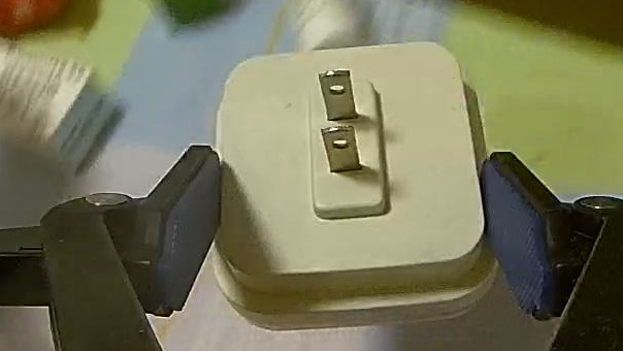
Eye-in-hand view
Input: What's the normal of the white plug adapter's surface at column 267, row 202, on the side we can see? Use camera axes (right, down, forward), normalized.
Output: x=-0.12, y=-0.47, z=-0.87
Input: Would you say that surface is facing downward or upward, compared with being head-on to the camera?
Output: up
